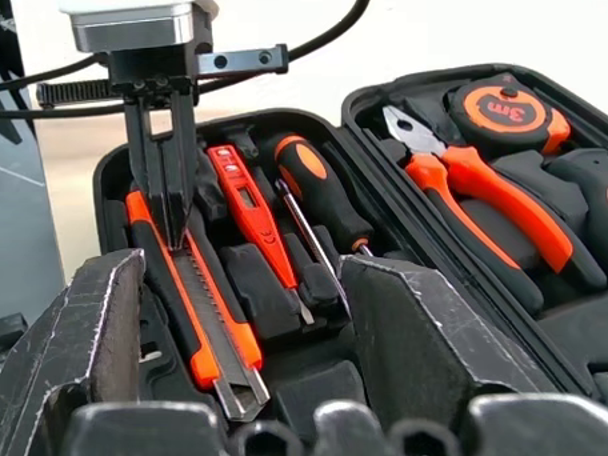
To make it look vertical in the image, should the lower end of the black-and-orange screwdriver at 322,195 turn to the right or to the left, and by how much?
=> turn it to the left by 36°
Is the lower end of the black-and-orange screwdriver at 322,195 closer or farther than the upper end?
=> closer
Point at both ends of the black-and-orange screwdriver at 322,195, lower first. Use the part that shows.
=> 367,256 and 278,135
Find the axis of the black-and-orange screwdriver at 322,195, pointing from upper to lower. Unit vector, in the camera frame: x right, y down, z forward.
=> x=0.45, y=0.69, z=-0.57
